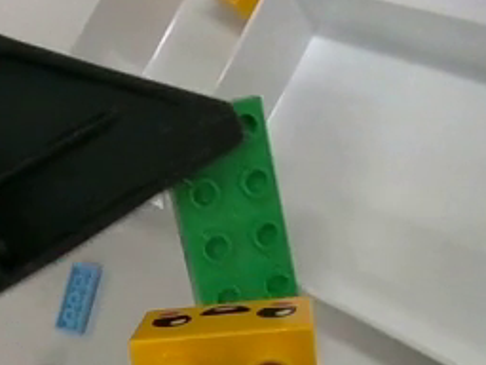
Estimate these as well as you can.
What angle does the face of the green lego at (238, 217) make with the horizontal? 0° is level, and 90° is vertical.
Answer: 49°.
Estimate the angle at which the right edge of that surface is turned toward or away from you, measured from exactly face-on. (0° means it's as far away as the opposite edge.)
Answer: Away by 10°.
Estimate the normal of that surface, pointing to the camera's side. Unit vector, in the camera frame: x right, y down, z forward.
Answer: (0.19, -0.01, -0.98)
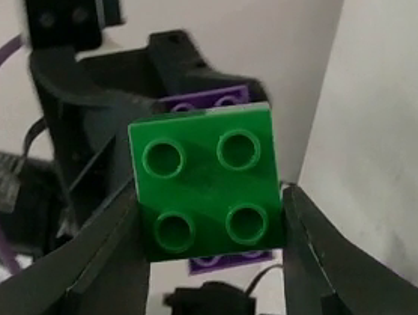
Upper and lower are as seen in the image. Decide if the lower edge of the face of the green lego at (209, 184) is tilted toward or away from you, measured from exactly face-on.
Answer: Away.
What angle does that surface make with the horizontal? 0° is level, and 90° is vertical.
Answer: 81°.
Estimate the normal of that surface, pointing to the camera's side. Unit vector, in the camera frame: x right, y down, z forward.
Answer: (-0.09, 0.11, -0.99)
